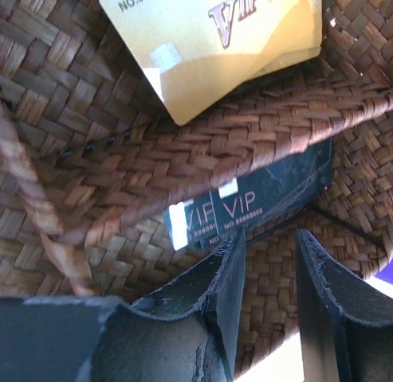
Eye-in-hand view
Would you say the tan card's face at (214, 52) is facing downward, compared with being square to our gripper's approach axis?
nope
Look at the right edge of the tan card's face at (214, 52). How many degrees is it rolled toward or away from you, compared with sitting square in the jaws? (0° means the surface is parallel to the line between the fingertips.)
36° away
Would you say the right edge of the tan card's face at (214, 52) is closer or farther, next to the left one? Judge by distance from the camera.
farther
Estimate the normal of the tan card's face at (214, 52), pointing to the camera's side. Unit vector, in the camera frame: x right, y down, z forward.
(0.41, 0.36, -0.84)
